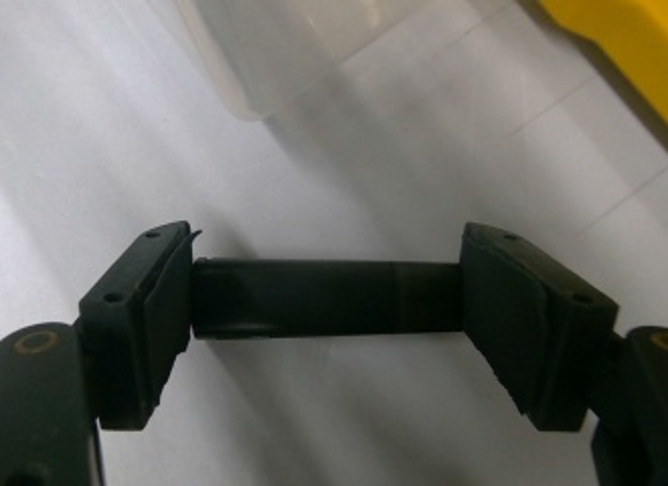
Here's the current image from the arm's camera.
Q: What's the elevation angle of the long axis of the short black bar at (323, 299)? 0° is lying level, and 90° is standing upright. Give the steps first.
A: Ends: left (190, 299); right (462, 299)
Axis, right to left (right, down, forward): (-0.99, 0.00, -0.11)
Up: (0.07, -0.14, -0.99)
Result: 2°
